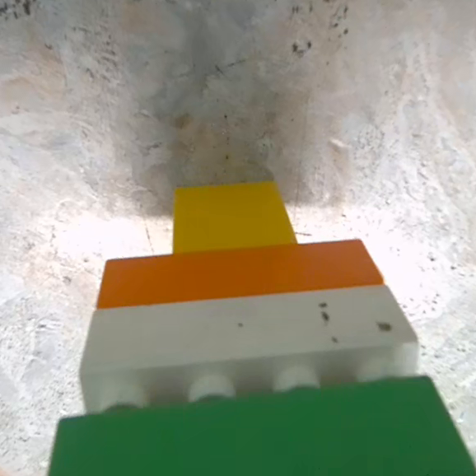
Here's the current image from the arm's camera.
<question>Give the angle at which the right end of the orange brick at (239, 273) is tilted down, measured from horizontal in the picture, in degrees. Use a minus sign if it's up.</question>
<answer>-6</answer>
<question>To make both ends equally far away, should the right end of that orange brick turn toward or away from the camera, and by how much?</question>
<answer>turn it 5 deg toward the camera</answer>
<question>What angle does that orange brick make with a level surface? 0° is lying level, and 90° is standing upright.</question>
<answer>1 deg</answer>
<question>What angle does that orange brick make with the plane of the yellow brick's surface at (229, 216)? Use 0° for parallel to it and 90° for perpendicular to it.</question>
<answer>2 deg</answer>
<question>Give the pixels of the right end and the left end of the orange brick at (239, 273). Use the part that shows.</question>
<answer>(380, 259) and (95, 288)</answer>
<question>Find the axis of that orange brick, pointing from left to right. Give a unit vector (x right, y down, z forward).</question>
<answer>(0.99, -0.09, 0.08)</answer>
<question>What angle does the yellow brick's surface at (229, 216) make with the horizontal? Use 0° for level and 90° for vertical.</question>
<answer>87 deg</answer>
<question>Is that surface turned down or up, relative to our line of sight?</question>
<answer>up</answer>
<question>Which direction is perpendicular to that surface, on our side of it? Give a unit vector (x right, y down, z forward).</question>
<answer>(-0.06, -0.85, -0.52)</answer>
